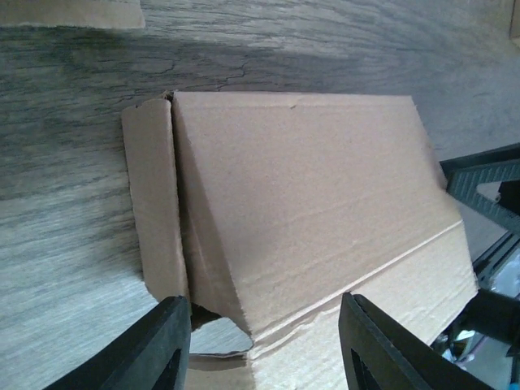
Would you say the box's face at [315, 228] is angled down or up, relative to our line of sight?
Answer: Up.
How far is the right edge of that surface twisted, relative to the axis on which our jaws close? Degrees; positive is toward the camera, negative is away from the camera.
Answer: -35
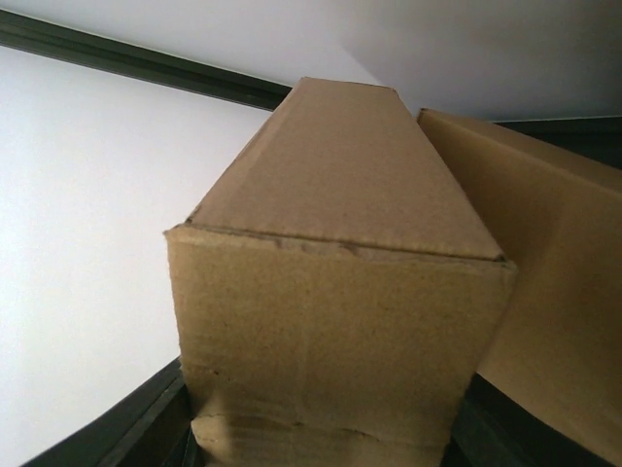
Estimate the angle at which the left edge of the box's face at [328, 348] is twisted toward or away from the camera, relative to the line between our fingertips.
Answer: Away by 4 degrees.
